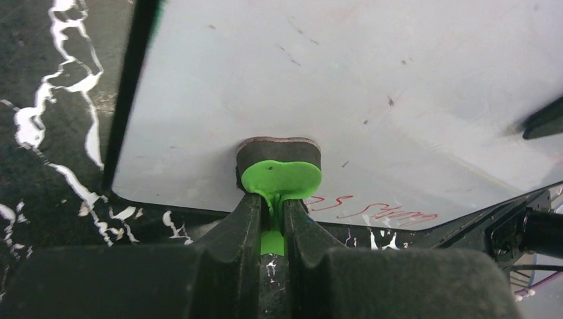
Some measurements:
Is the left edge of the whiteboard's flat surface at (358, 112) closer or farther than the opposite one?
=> Closer
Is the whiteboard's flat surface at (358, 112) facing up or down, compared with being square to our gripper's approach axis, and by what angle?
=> 8° down
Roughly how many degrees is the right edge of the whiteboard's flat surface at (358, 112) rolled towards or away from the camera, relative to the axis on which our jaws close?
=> 6° away from the camera
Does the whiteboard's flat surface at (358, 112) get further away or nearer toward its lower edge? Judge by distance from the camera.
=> Further away
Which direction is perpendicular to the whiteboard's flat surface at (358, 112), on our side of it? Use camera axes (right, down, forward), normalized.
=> (0.12, 0.84, -0.53)
